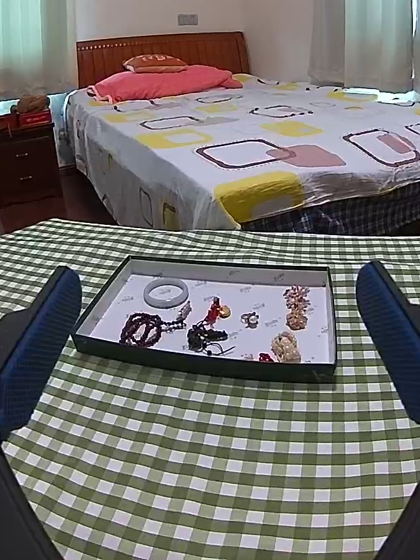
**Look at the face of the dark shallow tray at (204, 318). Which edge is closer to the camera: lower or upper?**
lower

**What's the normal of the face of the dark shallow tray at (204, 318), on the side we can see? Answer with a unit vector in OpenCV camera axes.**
(-0.05, -0.82, -0.57)

